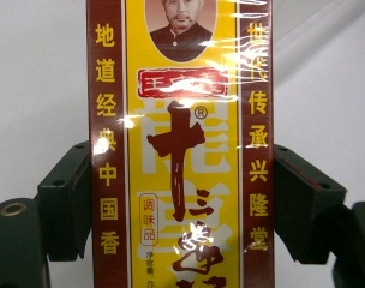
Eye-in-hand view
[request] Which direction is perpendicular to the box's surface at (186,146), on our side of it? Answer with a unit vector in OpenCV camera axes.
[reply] x=0.10, y=-0.01, z=-0.99
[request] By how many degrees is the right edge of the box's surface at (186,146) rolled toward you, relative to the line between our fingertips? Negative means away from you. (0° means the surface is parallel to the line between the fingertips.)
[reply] 1
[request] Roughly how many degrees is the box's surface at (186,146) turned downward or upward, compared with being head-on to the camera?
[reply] 0 degrees
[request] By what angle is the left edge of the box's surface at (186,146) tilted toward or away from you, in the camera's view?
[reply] 7 degrees toward
